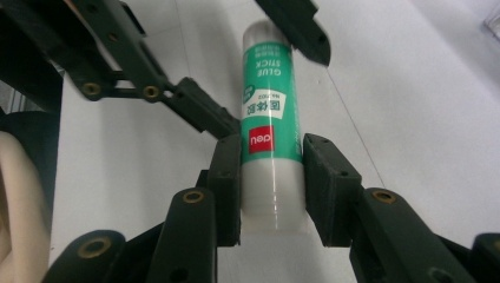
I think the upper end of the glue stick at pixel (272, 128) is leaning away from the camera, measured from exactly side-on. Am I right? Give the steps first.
Ends: upper (267, 21); lower (276, 232)
Axis, lower to upper (right, down, forward): x=-0.01, y=-0.95, z=0.32
Result: yes
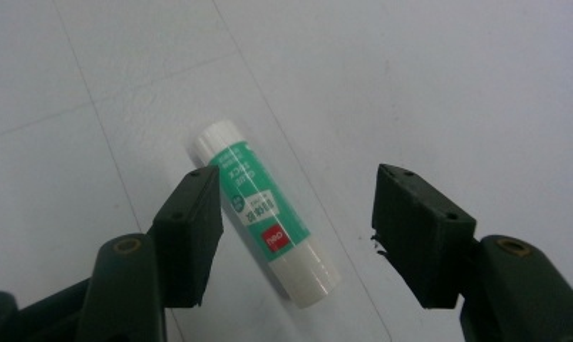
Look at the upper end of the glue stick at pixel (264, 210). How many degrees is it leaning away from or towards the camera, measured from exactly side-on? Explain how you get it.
Ends: upper (209, 127); lower (322, 298)
Axis, lower to upper (right, down, forward): x=-0.56, y=-0.82, z=0.09
Result: 2 deg away
